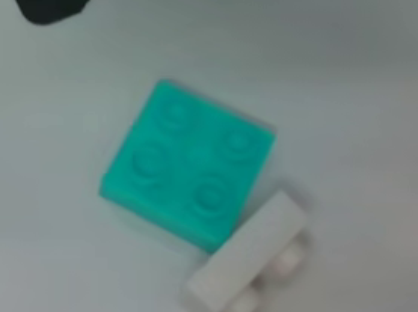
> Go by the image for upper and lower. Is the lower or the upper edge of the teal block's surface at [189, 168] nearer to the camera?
Lower
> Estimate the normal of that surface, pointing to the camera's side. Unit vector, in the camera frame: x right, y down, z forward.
(0.16, -0.29, -0.94)
